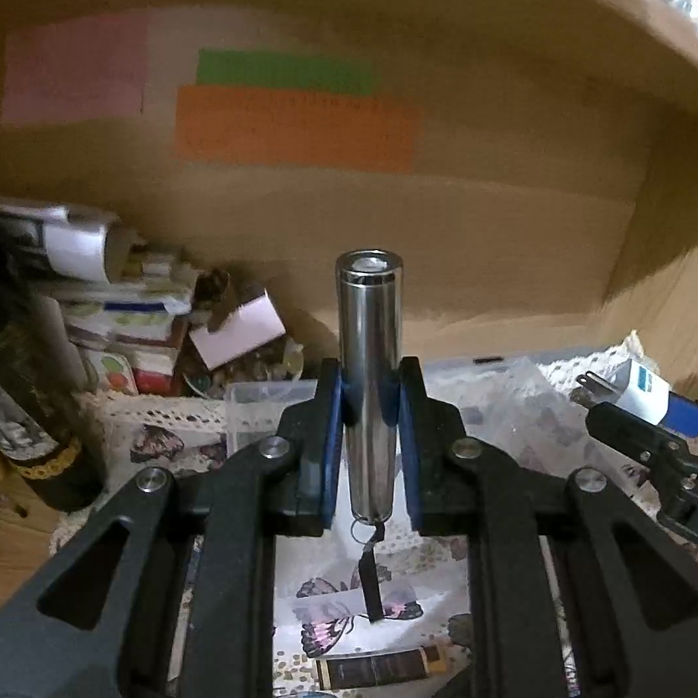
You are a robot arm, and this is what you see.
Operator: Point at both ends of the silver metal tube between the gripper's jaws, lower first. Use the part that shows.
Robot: column 373, row 522 and column 370, row 249
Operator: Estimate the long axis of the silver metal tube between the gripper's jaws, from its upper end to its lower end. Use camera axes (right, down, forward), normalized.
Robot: [0.03, 0.88, 0.47]
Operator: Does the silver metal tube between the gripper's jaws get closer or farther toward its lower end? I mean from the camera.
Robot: Farther
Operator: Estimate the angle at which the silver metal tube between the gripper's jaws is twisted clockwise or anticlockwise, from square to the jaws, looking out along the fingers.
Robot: 1° anticlockwise
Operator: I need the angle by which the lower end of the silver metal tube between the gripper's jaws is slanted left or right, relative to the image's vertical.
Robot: 1° right
